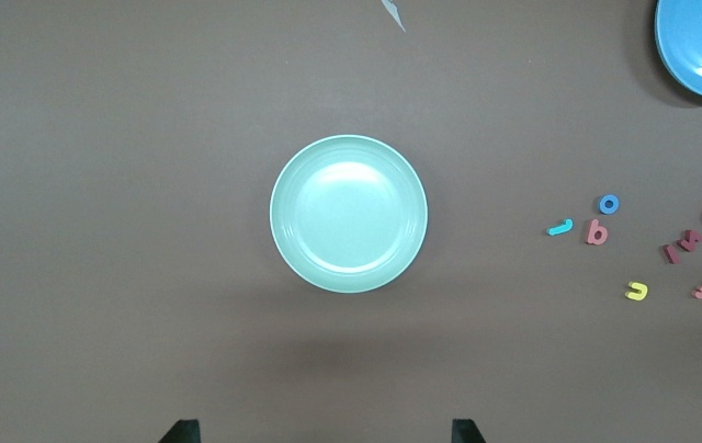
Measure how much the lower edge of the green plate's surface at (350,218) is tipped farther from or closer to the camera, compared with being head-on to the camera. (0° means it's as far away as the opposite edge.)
3° farther
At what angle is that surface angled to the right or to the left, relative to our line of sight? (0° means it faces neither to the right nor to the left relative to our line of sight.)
1° left
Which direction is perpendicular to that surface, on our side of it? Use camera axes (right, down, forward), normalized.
[-0.01, 0.07, -1.00]
